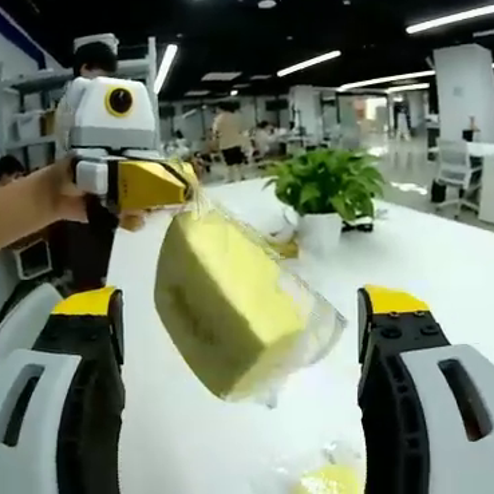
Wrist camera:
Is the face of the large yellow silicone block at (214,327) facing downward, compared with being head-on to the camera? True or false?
true
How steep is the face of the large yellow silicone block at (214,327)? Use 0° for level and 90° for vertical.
75 deg
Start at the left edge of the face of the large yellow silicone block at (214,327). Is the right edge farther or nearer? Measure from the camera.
nearer
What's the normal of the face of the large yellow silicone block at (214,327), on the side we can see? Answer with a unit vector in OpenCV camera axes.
(-0.72, 0.10, -0.68)
